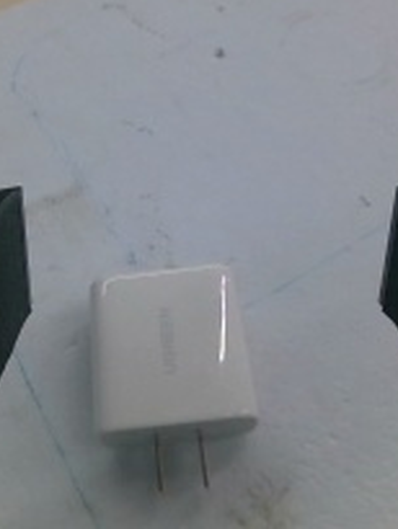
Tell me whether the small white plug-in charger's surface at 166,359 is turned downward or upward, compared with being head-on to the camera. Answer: Upward
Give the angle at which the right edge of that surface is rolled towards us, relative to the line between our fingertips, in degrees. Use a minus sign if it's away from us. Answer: 3
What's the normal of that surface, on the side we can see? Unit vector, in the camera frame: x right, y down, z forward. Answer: (0.02, -0.50, -0.87)
